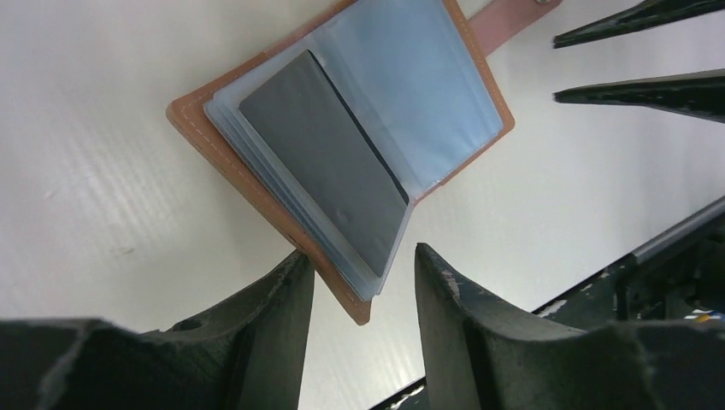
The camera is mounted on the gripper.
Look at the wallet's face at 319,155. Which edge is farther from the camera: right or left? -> right
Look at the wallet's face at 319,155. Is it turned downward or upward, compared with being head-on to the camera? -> up
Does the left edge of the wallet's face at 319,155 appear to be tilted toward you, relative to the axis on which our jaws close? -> yes
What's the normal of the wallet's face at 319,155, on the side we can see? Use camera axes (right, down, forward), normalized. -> [0.59, -0.09, -0.80]
